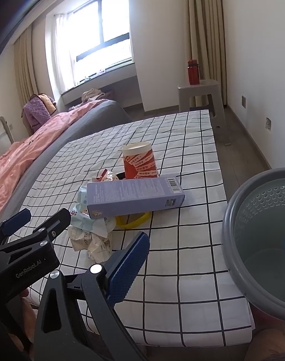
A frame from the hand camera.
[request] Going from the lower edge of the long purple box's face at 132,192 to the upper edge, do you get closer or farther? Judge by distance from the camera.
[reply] Farther
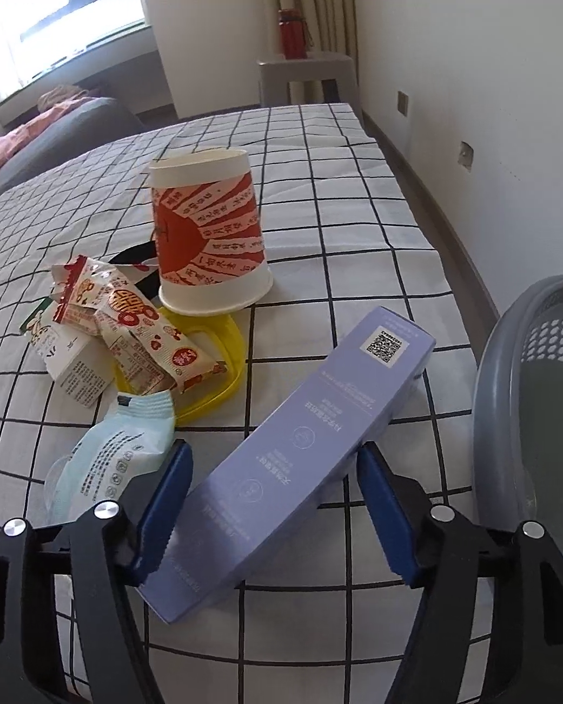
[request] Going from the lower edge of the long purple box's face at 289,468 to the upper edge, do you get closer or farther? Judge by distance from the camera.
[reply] Farther
